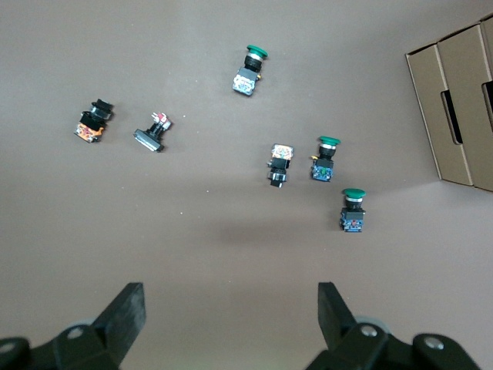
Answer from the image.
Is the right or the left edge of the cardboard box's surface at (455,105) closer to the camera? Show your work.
Normal (right, down, forward): [-0.94, 0.34, 0.06]
Result: right
